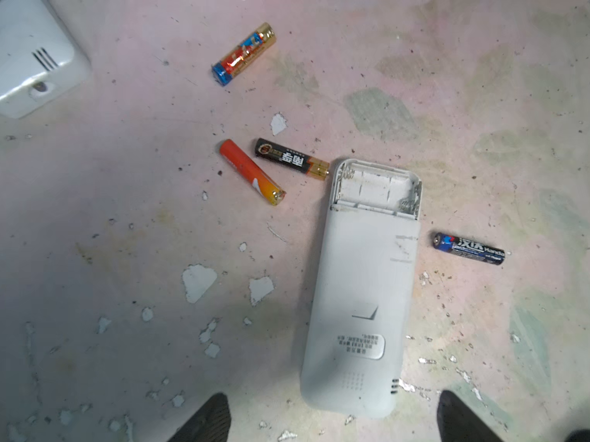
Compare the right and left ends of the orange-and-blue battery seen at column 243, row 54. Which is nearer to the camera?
the left end

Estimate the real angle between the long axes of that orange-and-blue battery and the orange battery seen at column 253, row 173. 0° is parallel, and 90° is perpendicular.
89 degrees

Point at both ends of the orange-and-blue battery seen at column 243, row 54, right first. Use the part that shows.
column 272, row 28 and column 216, row 78

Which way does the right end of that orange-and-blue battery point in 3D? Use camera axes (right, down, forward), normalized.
x=0.71, y=-0.70, z=0.11

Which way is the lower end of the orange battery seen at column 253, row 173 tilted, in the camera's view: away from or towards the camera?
towards the camera

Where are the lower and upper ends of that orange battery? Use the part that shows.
column 280, row 201 and column 222, row 142

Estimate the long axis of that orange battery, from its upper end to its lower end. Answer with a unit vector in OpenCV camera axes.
x=0.72, y=0.68, z=-0.15

